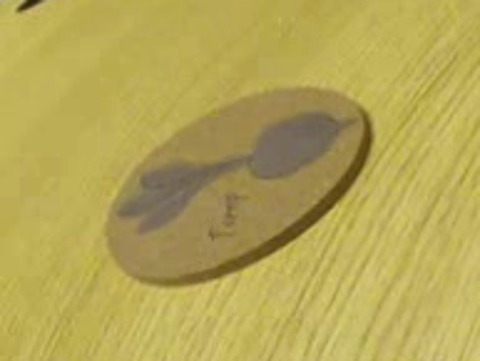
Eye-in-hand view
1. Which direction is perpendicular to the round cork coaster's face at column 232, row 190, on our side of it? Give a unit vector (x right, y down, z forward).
x=-0.51, y=-0.65, z=-0.57
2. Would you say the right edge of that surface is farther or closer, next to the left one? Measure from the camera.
closer
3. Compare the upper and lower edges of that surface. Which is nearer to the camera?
lower
